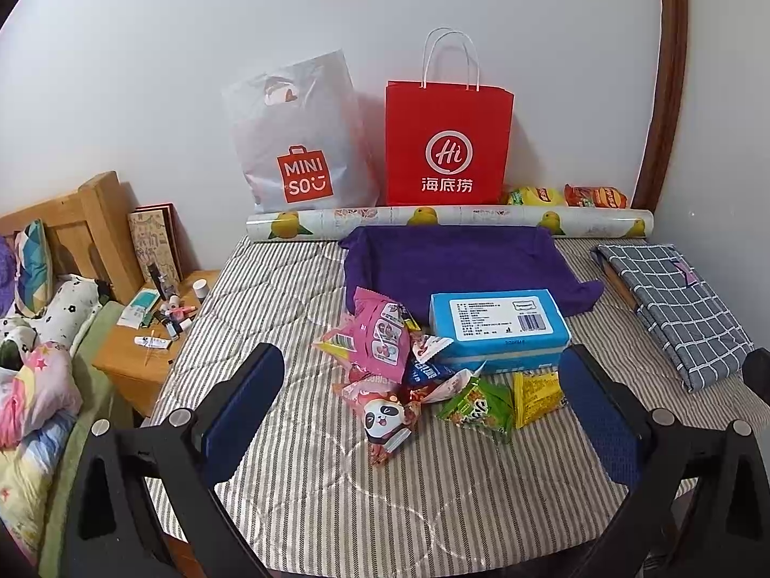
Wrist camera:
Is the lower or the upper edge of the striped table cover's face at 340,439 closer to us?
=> lower
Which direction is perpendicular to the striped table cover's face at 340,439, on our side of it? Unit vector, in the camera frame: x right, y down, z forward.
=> [-0.02, -0.77, -0.64]
